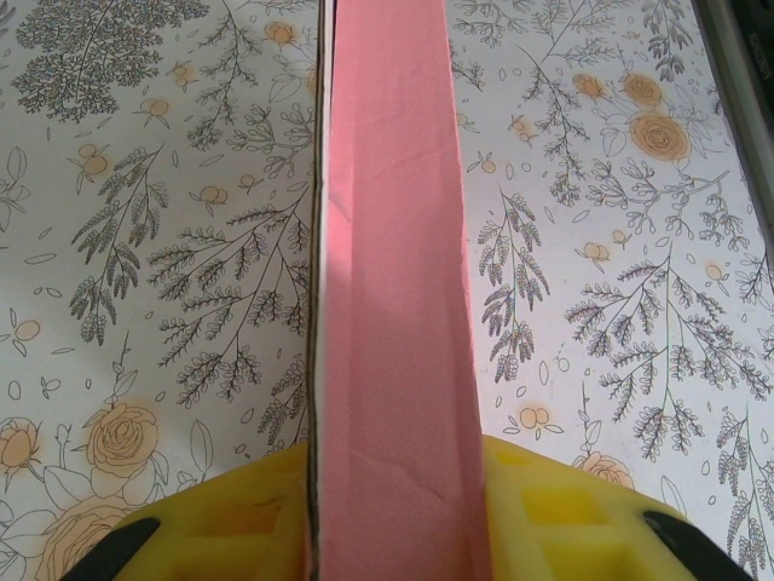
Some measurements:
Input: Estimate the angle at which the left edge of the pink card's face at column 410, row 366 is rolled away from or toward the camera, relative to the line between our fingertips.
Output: 10° toward.
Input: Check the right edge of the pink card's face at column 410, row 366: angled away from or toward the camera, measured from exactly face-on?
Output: Away.
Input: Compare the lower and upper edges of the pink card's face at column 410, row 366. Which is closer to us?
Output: Lower.
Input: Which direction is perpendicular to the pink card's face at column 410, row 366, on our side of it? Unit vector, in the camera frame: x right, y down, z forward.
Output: x=0.15, y=-0.37, z=-0.92
